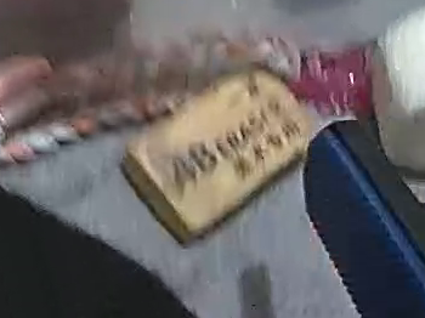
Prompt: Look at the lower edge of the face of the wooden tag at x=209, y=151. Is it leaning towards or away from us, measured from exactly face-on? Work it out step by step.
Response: Normal (right, down, forward): x=0.29, y=-0.34, z=-0.90
Result: Towards us.

